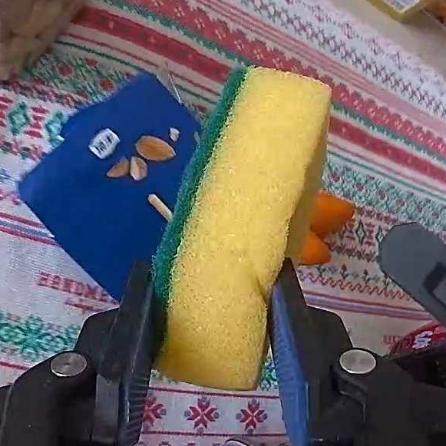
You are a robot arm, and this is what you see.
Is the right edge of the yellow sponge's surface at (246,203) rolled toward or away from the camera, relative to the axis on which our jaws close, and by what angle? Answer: Toward by 1 degree
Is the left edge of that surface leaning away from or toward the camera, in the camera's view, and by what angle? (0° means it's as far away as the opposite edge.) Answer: Toward by 3 degrees
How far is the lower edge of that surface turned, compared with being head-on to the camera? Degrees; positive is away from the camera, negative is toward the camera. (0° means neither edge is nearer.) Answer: -17
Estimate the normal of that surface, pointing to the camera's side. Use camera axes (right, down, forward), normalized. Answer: x=0.01, y=-0.26, z=-0.97
